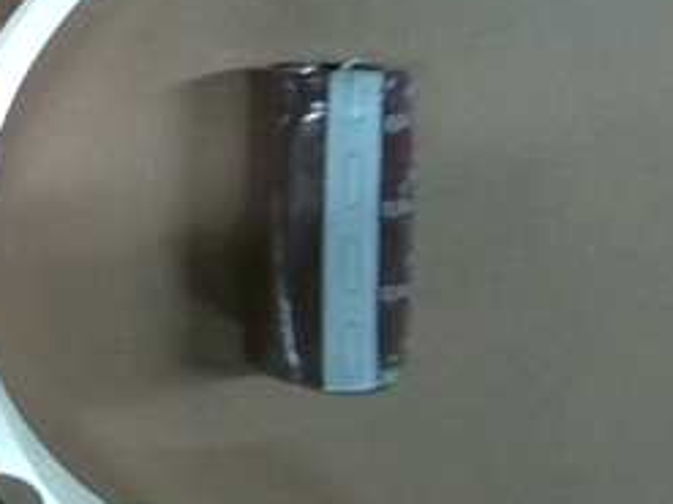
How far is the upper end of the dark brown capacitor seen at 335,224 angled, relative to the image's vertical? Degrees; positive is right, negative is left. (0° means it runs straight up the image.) 3
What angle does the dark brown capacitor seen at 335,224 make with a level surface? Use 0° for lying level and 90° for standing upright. 1 degree
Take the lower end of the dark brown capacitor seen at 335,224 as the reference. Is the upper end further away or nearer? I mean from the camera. Nearer
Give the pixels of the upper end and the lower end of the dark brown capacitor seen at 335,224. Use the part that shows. 342,63 and 326,390
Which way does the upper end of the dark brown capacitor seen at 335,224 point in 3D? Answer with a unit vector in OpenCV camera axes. x=0.08, y=-0.97, z=-0.23
